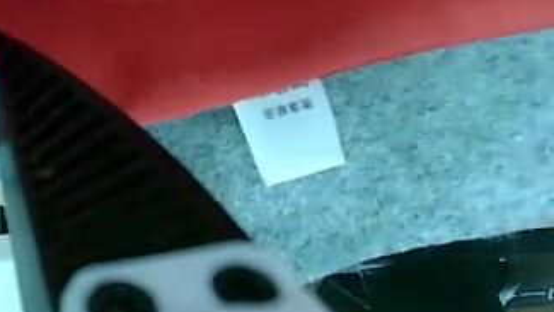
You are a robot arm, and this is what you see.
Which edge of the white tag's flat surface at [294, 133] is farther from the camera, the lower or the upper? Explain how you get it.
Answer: Normal (right, down, forward): [0.34, 0.77, -0.54]
Result: Lower.
